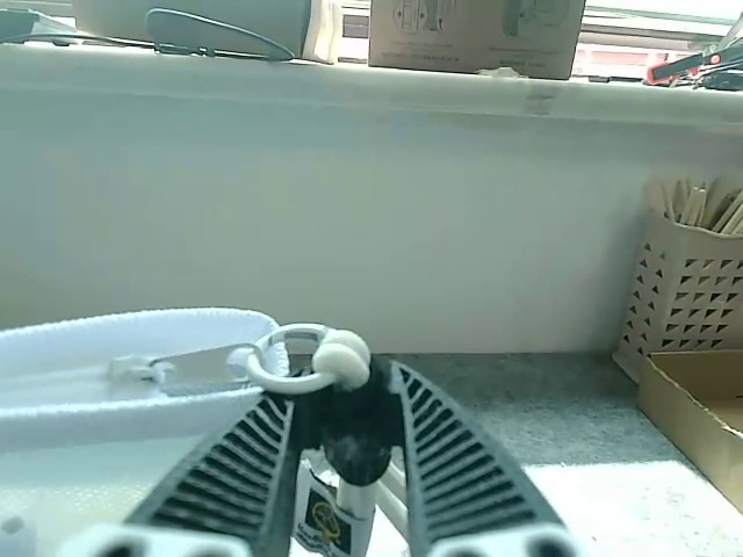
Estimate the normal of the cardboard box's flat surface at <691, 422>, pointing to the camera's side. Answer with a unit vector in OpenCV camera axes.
(-0.98, -0.03, -0.17)

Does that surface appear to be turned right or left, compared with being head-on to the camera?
Left.

